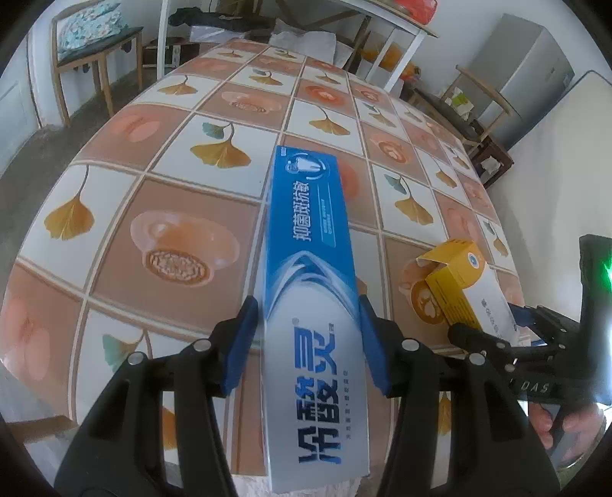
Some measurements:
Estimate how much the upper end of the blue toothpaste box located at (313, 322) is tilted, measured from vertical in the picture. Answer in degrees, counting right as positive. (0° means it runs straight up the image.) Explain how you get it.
Ends: upper (303, 145); lower (323, 493)
Result: -3
